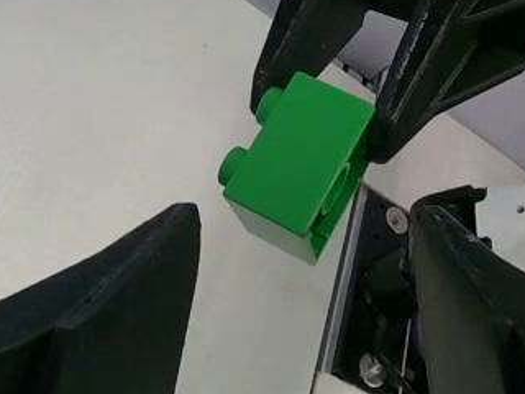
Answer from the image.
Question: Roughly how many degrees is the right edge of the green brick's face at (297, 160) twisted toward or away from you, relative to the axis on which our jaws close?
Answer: toward by 5°

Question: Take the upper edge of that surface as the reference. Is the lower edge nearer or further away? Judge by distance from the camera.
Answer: nearer

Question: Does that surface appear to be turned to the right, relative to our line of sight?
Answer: no

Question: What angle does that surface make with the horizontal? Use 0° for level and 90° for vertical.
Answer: 43°

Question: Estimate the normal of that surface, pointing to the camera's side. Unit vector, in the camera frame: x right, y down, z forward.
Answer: x=-0.19, y=-0.32, z=-0.93

